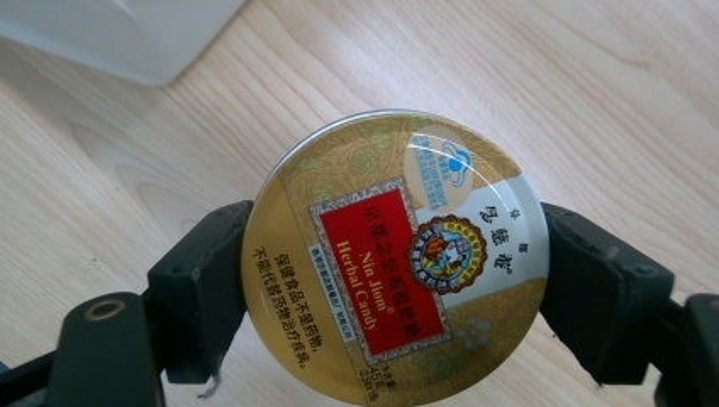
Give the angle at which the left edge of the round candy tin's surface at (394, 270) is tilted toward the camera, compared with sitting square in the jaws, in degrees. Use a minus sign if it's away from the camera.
1
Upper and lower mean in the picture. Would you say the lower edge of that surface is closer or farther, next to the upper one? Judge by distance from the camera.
farther
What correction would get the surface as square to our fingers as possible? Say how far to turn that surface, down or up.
turn it down by 9°
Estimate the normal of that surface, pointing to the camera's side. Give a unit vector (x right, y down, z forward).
[0.03, 0.16, -0.99]
